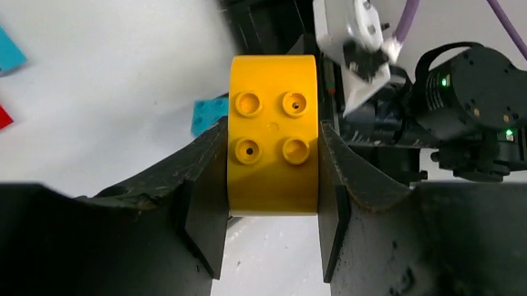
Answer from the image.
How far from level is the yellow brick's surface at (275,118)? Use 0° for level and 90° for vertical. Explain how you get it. Normal (right, down, forward): (-0.07, -0.08, -0.99)
Up: (0.68, -0.02, -0.74)
Result: 46 degrees
